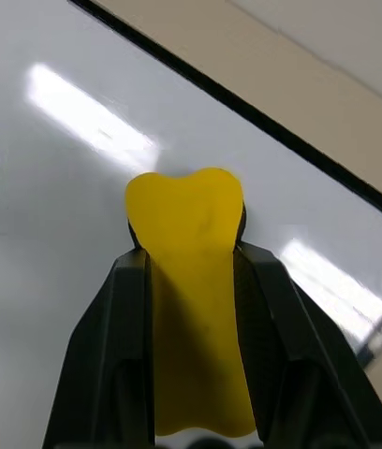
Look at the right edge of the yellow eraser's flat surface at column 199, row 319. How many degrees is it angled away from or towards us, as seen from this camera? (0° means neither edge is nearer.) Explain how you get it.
Normal (right, down, forward): [0.02, -0.05, -1.00]
Result: away by 2°
